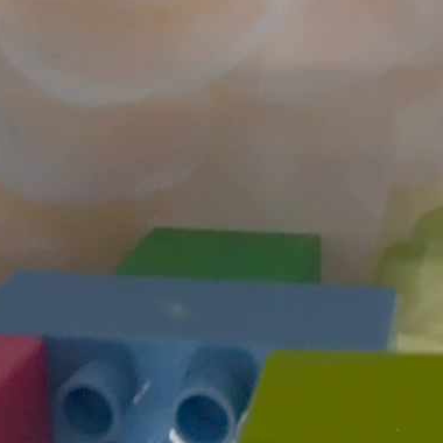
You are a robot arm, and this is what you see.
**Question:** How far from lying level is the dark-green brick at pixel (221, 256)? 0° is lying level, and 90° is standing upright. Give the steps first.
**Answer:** Ends: left (116, 250); right (322, 261)
Axis, right to left (right, down, forward): x=-0.94, y=-0.05, z=0.33
Up: x=-0.31, y=0.35, z=-0.89
Result: 1°

